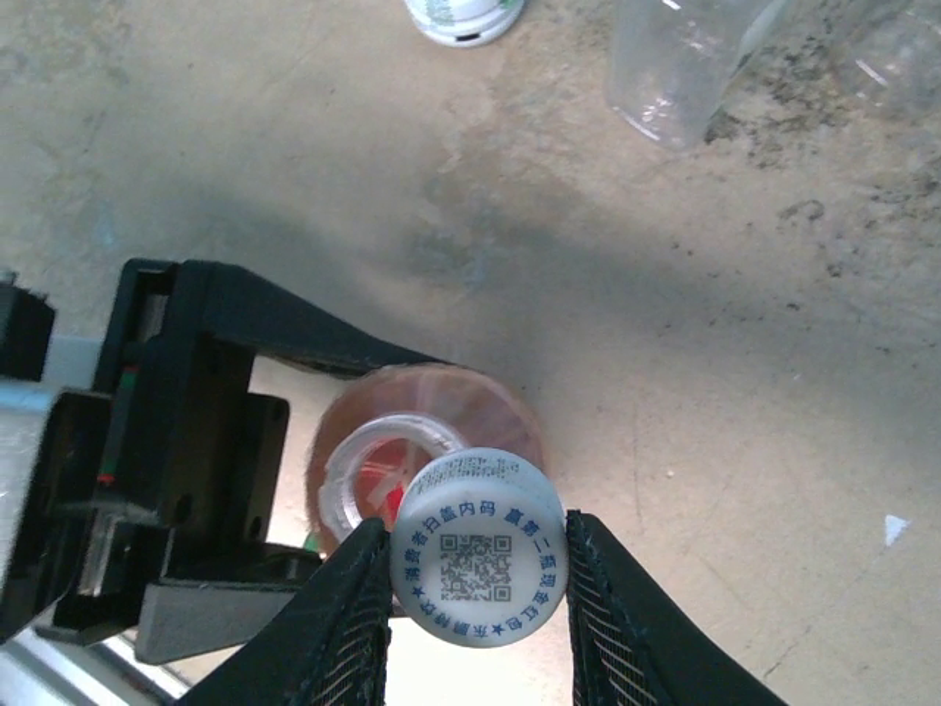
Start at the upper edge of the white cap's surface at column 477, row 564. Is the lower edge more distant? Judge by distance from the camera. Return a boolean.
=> True
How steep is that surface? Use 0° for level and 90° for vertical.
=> 15 deg
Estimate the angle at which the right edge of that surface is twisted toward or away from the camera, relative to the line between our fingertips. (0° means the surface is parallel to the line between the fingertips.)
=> 1 deg toward
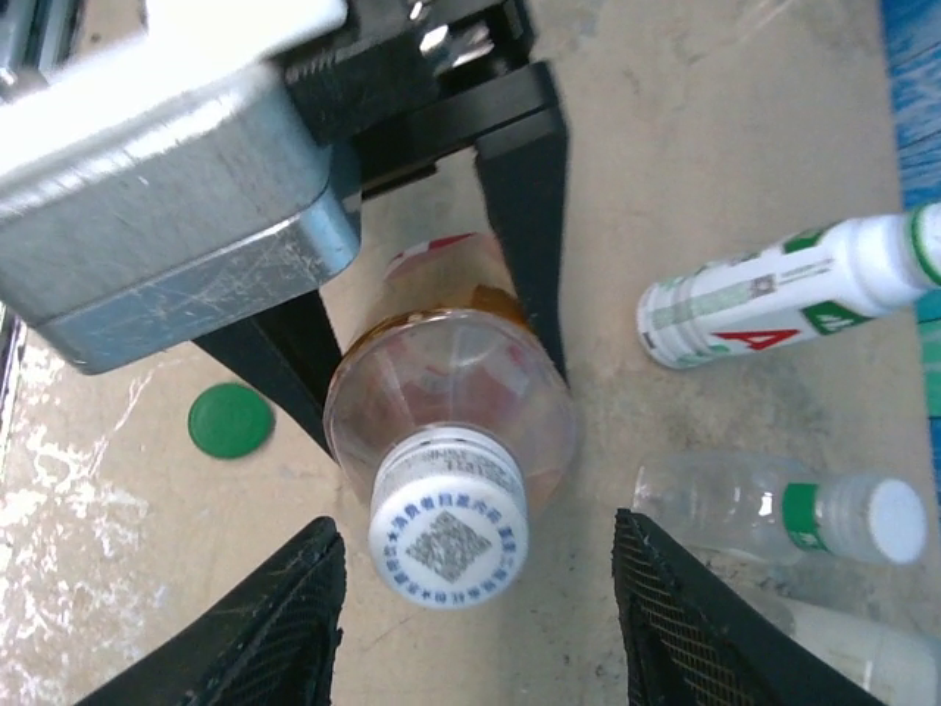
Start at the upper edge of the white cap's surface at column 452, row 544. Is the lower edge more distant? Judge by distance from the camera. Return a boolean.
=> True
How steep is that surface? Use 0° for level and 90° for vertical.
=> 34 deg
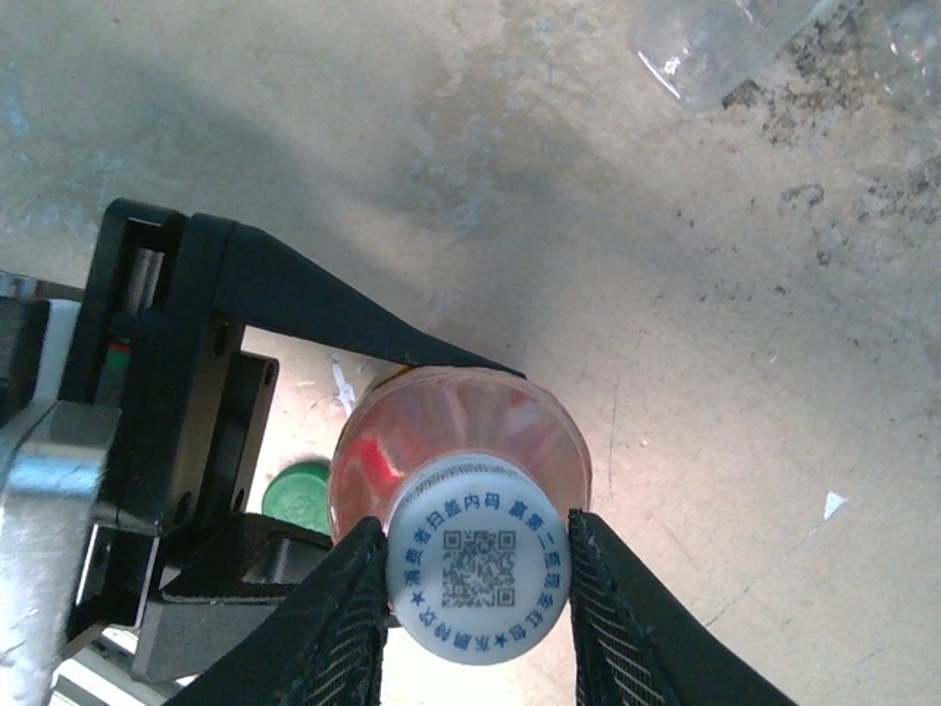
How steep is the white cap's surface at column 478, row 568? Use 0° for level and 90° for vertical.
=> 2 deg
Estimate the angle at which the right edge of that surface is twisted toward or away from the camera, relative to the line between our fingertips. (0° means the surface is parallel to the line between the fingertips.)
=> 4 deg away
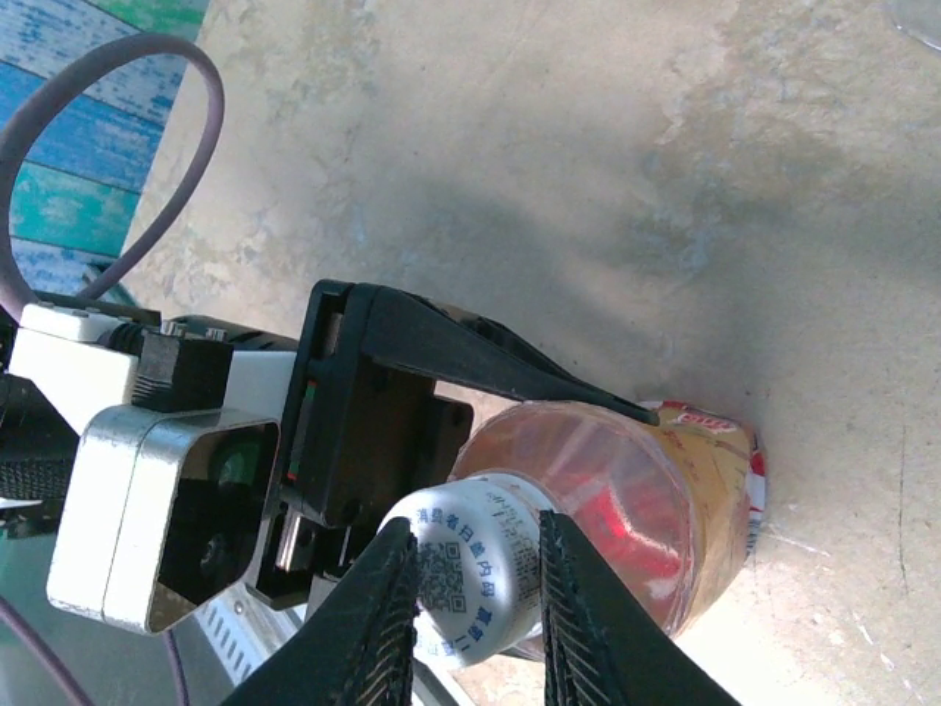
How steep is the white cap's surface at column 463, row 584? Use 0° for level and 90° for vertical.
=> 12 deg
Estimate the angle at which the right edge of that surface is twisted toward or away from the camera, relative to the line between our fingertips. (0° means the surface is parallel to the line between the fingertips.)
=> 22 deg toward
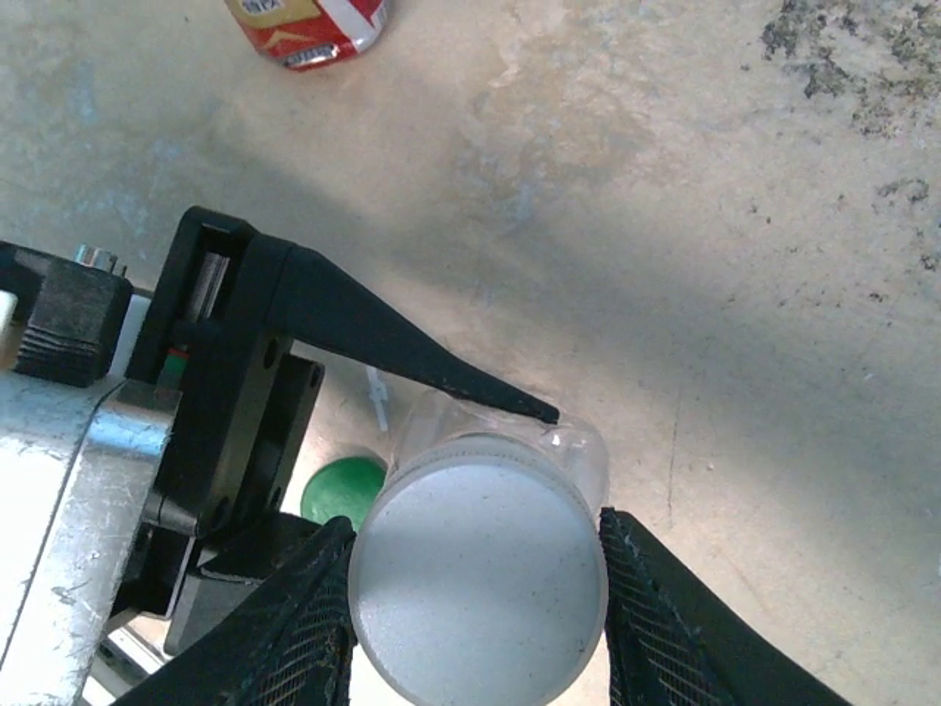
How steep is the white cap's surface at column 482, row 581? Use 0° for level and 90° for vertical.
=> 4 deg
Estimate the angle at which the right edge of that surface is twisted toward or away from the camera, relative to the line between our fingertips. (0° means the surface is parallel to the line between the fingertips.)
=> 0 deg
